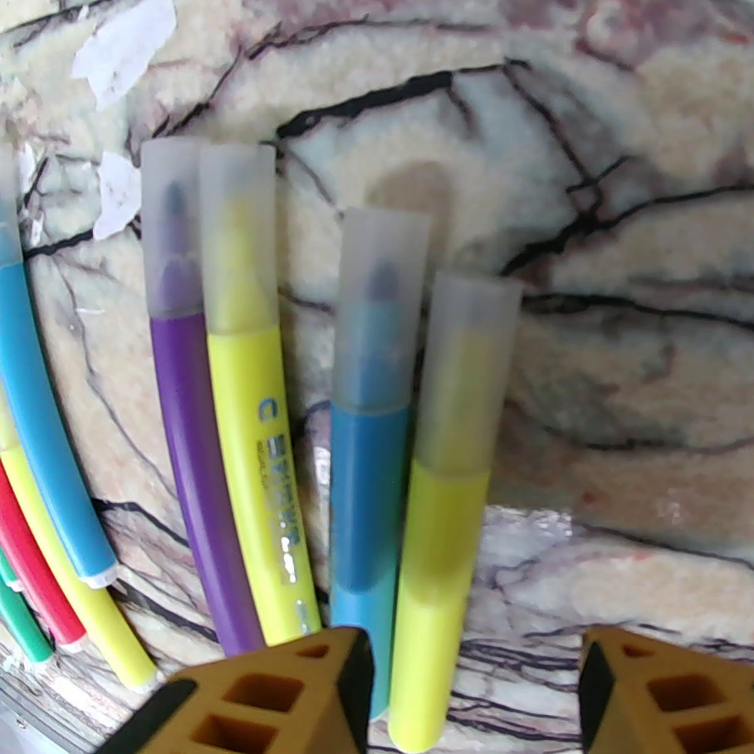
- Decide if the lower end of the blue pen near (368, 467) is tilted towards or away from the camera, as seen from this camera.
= away
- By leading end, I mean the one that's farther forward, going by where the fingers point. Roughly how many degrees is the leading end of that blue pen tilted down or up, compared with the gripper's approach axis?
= up by 72 degrees
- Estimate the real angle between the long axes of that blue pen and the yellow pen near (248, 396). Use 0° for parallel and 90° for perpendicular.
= 5 degrees
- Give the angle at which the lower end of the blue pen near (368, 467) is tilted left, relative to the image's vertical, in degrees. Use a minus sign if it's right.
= 1
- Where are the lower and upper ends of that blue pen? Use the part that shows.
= (372, 716) and (382, 209)
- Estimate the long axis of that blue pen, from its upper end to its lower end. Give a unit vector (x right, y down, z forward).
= x=-0.05, y=0.97, z=0.25
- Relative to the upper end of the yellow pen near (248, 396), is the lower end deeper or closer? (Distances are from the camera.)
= deeper
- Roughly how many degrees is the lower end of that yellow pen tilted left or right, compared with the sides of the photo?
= right by 6 degrees
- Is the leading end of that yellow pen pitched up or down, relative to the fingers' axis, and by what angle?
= up by 74 degrees
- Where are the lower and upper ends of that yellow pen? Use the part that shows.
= (292, 642) and (240, 144)
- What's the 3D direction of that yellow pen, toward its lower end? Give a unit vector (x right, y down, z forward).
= x=0.03, y=0.96, z=0.27
